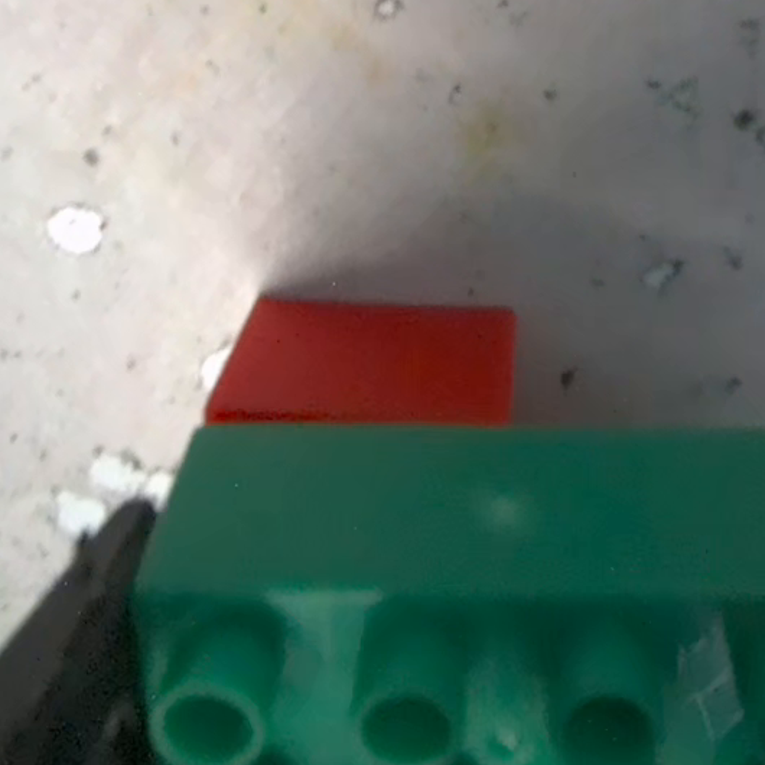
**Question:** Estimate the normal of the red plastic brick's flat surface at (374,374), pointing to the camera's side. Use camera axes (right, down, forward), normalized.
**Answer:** x=0.07, y=-0.80, z=-0.59

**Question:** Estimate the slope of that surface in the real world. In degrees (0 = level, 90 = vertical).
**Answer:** 88°

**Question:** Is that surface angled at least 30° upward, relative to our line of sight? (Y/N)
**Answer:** Y

